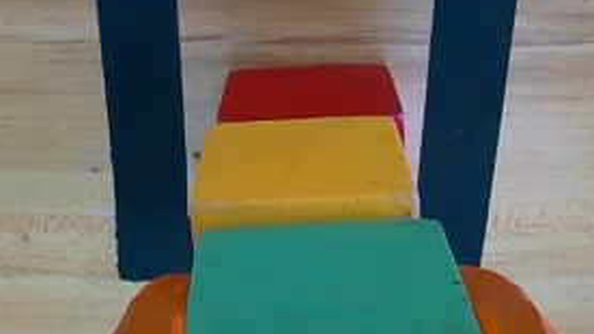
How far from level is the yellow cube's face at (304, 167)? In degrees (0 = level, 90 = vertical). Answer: 82°
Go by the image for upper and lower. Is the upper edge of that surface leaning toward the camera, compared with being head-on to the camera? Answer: No
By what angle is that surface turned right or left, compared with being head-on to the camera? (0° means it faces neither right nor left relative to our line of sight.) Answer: Right by 1°
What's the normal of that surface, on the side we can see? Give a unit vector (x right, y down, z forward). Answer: x=0.00, y=-0.87, z=-0.49
